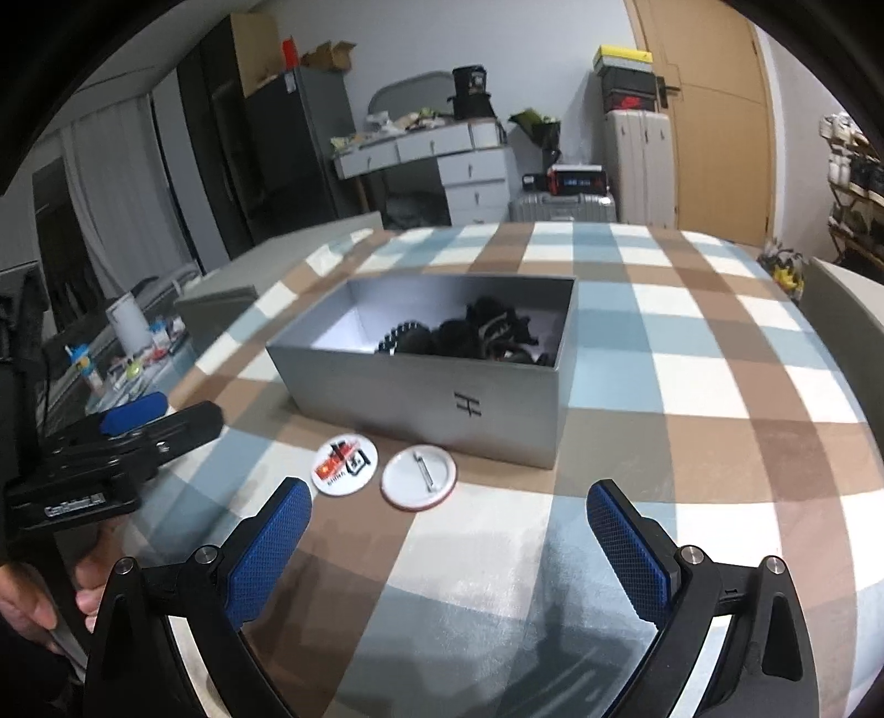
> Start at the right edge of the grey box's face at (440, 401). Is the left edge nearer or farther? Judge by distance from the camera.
Farther.
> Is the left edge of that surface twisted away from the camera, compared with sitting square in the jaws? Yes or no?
Yes.
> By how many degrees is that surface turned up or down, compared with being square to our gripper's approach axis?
Down by 28 degrees.
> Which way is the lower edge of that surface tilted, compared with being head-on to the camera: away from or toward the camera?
Away from the camera.
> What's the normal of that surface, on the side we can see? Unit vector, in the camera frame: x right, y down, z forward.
x=-0.39, y=0.58, z=-0.71
